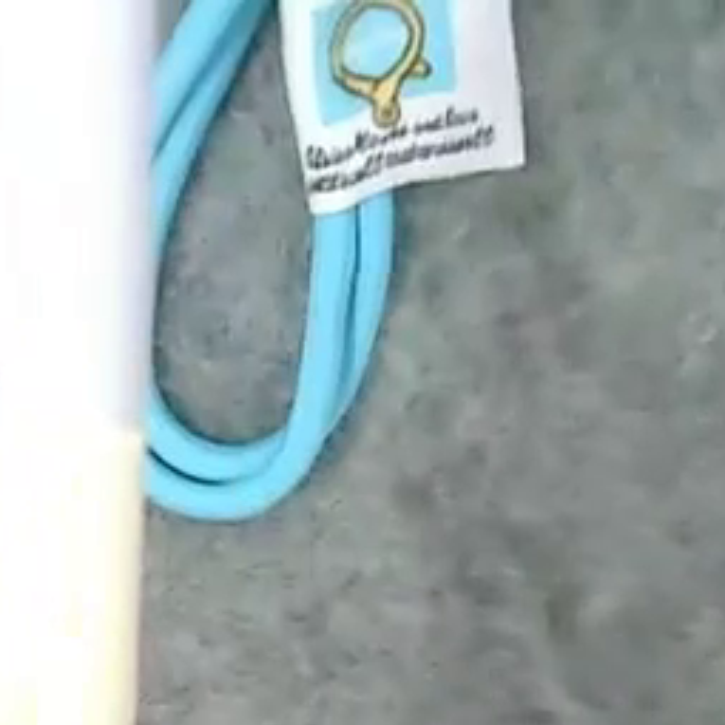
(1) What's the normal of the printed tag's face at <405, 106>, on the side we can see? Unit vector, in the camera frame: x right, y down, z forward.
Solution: [0.21, 0.22, -0.95]
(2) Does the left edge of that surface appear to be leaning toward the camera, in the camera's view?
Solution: Yes
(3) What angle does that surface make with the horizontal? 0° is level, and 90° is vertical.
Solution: 4°
